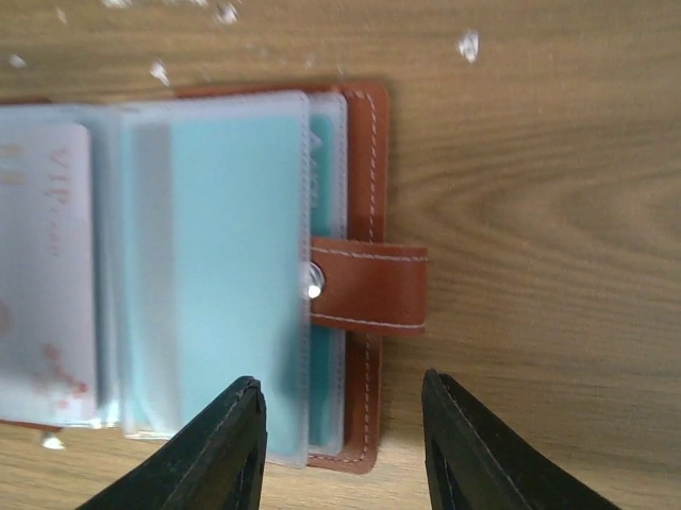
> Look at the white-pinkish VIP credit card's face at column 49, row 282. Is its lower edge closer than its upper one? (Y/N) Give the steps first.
Normal (right, down, forward): (-0.21, 0.08, -0.98)
Result: N
